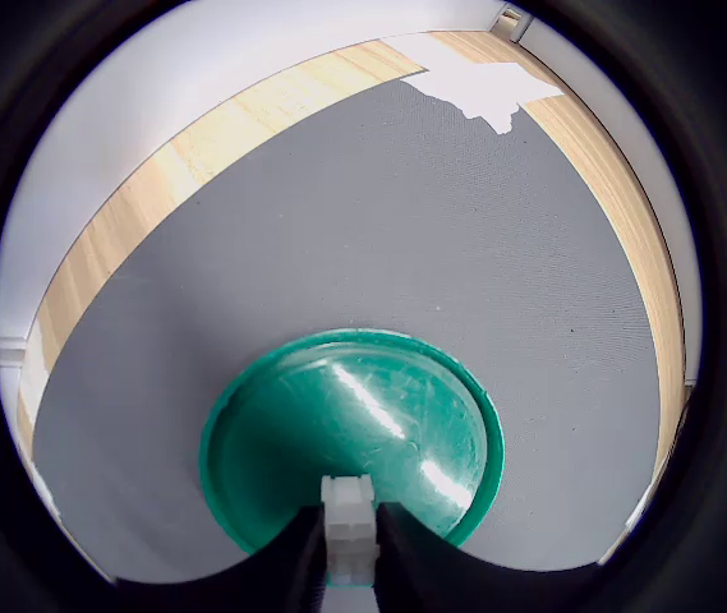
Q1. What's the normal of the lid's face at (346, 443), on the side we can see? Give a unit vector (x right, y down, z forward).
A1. x=0.11, y=-0.10, z=-0.99

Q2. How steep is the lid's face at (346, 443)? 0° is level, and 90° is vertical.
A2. 1 degree

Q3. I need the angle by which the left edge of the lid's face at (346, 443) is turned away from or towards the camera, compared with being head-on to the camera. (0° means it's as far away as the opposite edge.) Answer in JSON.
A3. {"direction": "towards", "degrees": 4}

